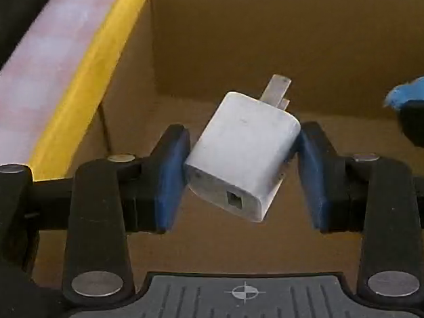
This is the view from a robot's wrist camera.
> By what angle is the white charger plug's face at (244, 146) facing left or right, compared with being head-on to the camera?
Left by 3°
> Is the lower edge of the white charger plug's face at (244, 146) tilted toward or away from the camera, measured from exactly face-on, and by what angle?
Toward the camera by 25°
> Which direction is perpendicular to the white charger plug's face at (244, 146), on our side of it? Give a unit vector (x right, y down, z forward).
x=-0.10, y=-0.40, z=-0.91
